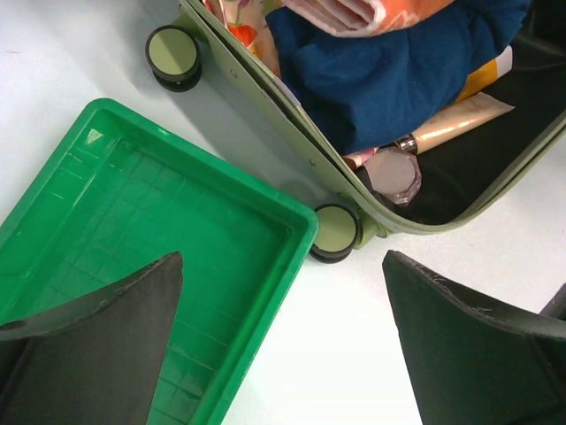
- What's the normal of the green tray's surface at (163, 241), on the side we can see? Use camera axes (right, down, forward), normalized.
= [0.13, -0.17, -0.98]
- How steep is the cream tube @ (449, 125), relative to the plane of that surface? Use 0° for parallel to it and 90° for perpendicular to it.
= 3 degrees
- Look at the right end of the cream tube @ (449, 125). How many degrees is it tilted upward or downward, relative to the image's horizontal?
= upward by 28 degrees
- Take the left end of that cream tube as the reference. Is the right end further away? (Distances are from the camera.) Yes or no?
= yes
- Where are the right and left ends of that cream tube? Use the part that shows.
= (507, 94) and (399, 151)
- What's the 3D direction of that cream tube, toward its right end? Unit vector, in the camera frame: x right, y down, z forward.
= [0.88, -0.46, 0.14]
